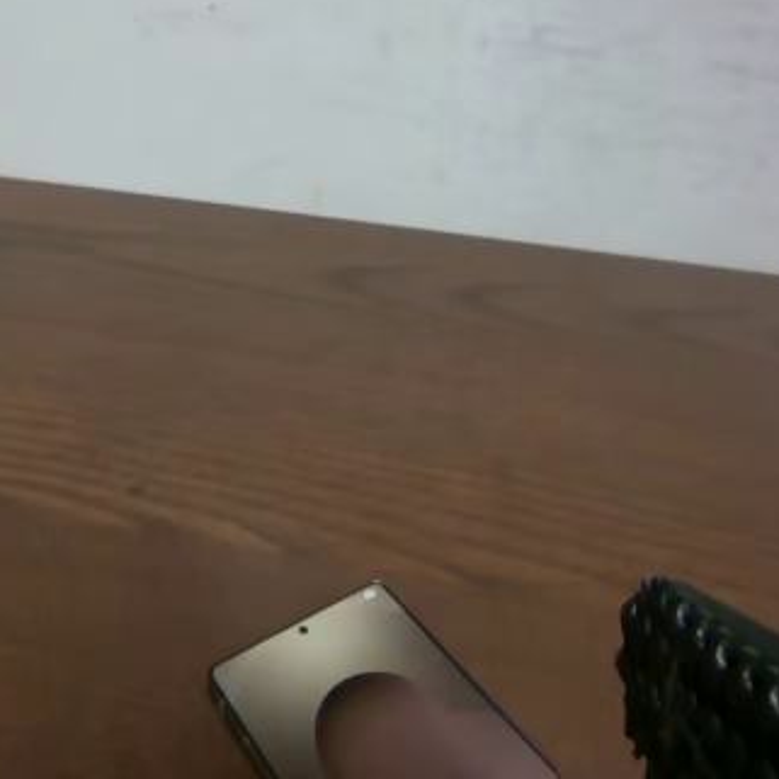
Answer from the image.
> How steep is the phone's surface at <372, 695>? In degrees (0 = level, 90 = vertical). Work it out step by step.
Normal (right, down, forward): [0.15, -0.80, -0.59]
Up: [0.16, -0.81, -0.56]
Result: 2 degrees
